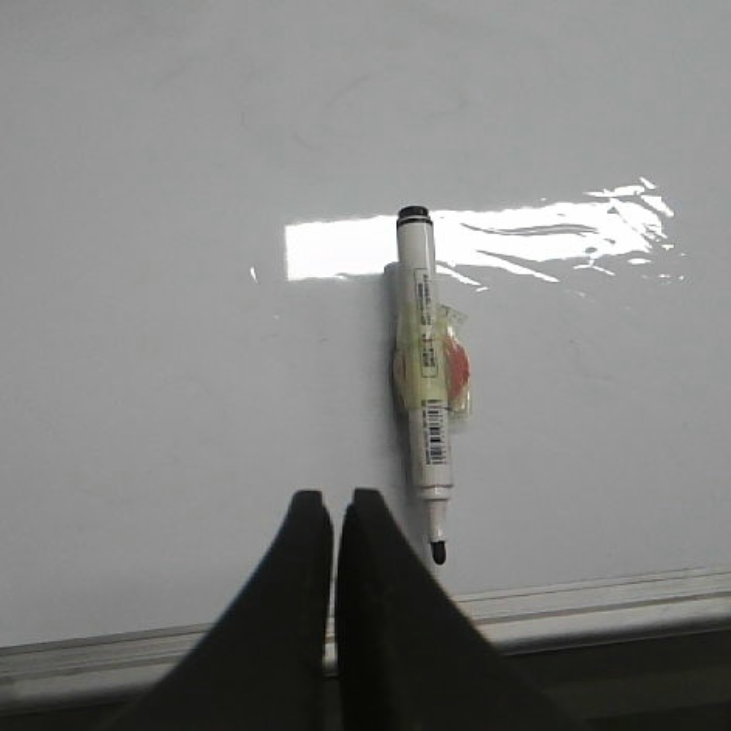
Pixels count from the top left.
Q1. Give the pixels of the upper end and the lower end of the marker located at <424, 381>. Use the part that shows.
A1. <409, 206> and <440, 564>

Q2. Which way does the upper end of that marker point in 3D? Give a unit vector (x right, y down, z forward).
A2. x=-0.06, y=-0.98, z=0.21

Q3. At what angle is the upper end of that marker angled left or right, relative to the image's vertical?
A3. left by 5 deg

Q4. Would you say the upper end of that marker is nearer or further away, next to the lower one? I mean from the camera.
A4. further away

